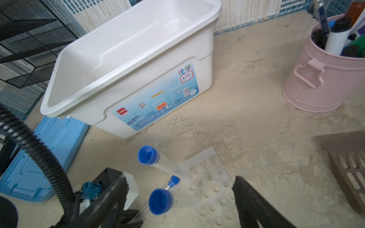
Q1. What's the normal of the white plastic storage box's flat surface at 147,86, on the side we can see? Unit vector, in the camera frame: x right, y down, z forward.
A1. (0.44, 0.75, -0.49)

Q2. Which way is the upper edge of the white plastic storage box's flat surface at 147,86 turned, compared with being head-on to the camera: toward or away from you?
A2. toward

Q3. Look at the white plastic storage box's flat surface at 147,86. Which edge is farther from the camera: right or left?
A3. right

